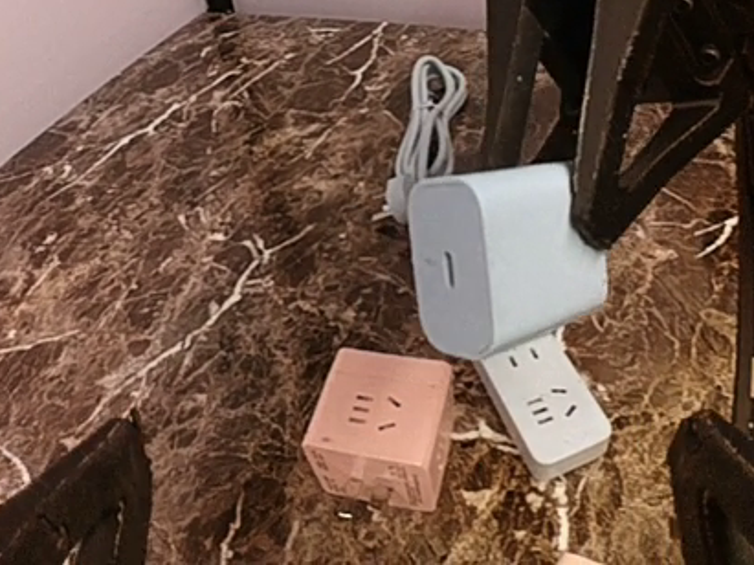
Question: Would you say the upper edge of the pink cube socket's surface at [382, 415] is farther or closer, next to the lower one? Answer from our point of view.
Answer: Farther.

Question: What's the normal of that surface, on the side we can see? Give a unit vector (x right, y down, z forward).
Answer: x=-0.12, y=-0.67, z=-0.73

